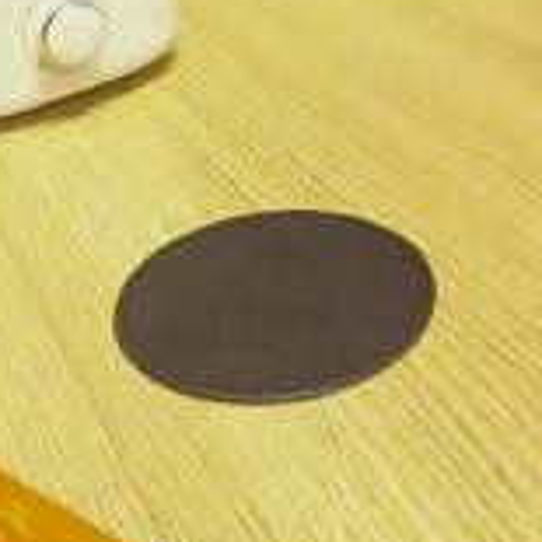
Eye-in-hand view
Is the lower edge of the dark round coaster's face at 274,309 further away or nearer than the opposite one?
nearer
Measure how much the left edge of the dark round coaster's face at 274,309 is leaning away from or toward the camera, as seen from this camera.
toward by 2 degrees
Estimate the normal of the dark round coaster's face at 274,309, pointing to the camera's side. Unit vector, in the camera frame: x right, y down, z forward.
[0.01, -0.78, -0.63]
